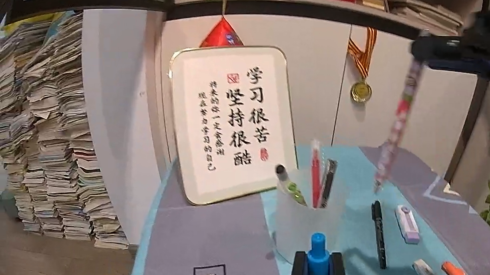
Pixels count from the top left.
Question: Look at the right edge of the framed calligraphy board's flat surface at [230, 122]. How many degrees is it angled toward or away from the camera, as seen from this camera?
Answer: 12 degrees away from the camera

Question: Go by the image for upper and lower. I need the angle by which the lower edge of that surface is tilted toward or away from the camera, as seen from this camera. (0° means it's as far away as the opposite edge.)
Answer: 7 degrees toward the camera

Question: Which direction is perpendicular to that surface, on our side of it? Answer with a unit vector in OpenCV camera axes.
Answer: (0.26, -0.07, -0.96)

